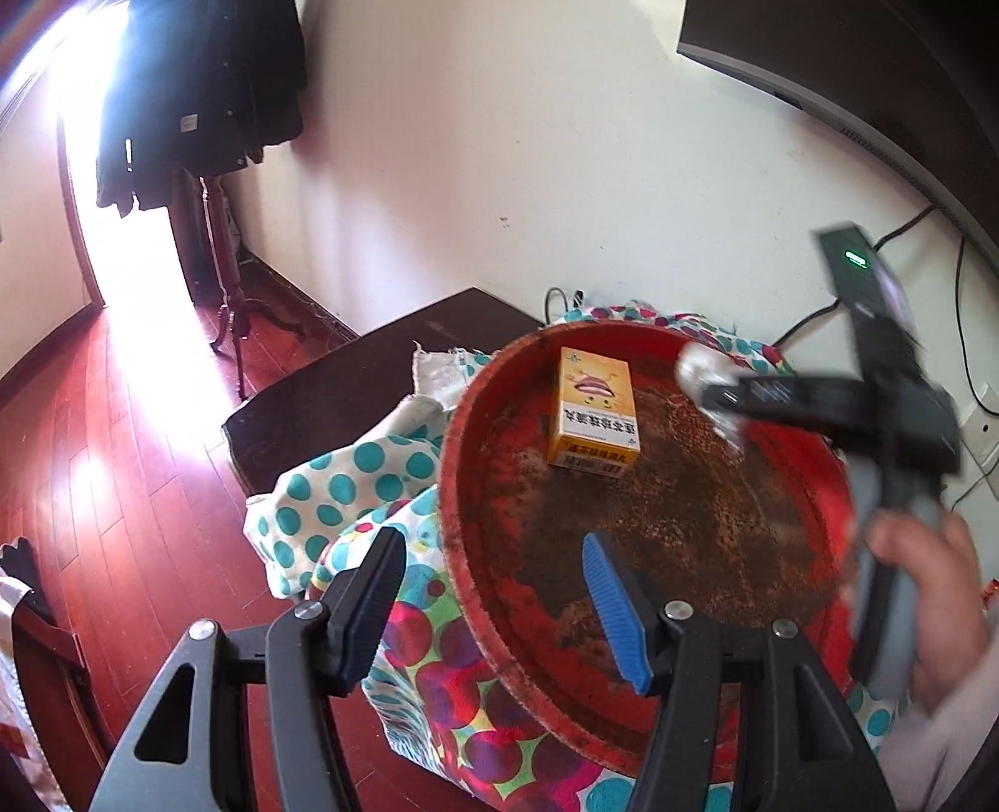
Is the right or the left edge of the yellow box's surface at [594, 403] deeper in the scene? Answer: right
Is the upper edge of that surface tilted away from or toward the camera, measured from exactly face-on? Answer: away
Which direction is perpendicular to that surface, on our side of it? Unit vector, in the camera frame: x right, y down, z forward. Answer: [0.14, -0.69, -0.71]
